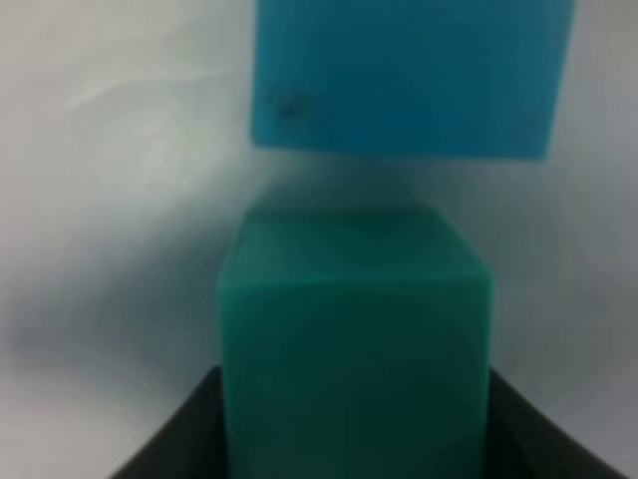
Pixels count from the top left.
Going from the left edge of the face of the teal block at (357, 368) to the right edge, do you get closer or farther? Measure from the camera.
farther

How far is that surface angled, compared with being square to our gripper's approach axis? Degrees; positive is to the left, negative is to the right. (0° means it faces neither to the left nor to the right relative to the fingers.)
-3

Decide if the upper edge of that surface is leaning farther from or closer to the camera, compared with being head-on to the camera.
closer

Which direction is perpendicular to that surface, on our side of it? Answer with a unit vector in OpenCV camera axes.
(0.09, 0.21, -0.97)

